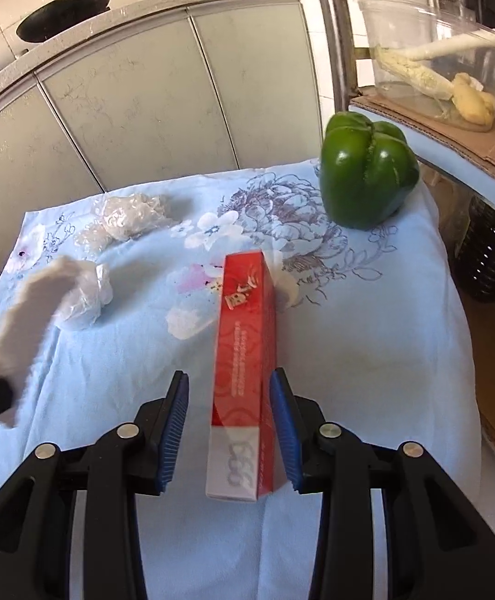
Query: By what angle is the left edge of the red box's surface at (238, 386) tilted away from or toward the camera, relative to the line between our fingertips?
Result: Away by 14 degrees.
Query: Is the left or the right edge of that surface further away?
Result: Left.
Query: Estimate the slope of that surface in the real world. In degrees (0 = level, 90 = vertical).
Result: 1 degree.
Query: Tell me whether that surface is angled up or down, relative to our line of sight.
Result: Up.
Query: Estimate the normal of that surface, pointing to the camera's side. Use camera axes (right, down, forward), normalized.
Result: [-0.19, -0.54, -0.82]
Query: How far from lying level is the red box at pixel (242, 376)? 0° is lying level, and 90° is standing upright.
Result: 0 degrees.
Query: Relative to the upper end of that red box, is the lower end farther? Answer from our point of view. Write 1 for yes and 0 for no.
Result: 0
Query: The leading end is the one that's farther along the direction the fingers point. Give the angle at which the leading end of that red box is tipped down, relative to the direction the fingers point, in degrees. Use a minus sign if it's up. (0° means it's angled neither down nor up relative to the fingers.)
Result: -43
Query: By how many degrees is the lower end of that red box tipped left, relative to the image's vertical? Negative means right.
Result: 2
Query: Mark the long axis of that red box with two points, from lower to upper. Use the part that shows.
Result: (236, 500) and (246, 249)
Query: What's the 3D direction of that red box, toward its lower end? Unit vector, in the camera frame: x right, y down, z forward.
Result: [-0.02, 0.84, -0.55]
